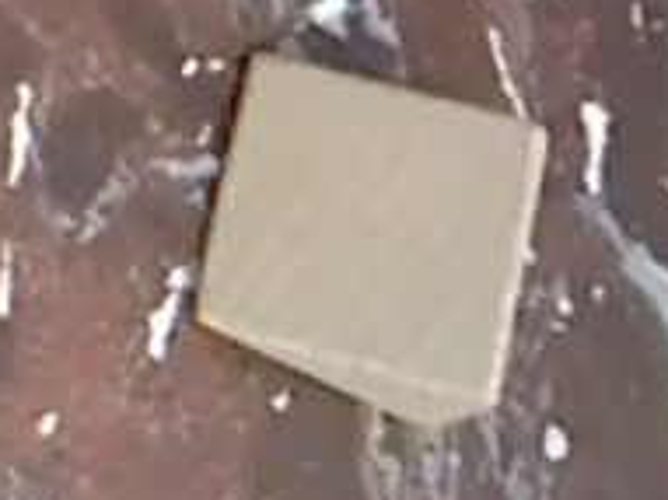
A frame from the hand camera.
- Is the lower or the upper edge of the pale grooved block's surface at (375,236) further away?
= upper
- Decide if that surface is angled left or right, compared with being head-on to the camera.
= right
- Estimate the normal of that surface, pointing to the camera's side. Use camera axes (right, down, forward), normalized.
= [0.14, -0.14, -0.98]
